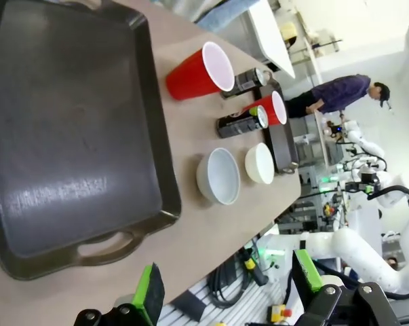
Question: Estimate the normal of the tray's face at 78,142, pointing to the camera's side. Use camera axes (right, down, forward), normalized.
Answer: x=0.80, y=-0.18, z=-0.57

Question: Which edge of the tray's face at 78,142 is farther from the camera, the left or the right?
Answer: Right.

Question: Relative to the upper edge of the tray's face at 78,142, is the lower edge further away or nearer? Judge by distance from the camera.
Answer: Nearer.

